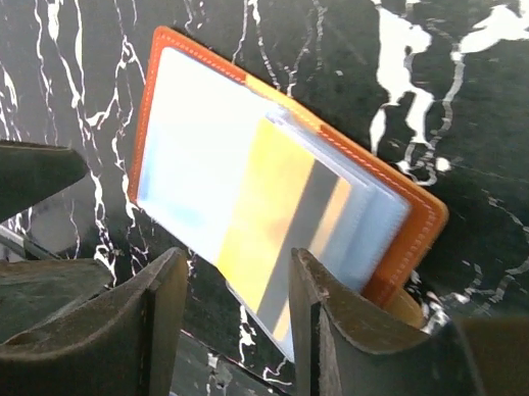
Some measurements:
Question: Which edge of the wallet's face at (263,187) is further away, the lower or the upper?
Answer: the lower edge

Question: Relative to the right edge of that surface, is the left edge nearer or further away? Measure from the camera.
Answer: further away

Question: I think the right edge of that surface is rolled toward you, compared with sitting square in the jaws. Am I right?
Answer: yes

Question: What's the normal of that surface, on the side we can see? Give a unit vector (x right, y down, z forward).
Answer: [-0.68, 0.23, -0.70]

